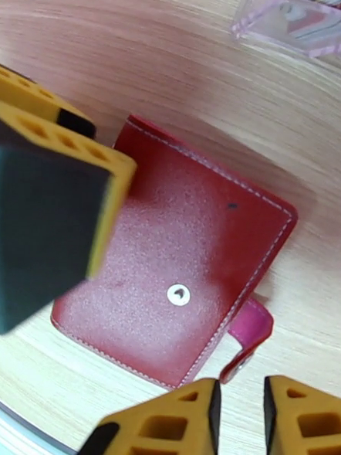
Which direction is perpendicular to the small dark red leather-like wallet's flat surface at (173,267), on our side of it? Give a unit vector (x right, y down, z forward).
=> (-0.17, 0.23, -0.96)
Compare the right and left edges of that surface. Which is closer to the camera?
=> the right edge
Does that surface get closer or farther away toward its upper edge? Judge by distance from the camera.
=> closer
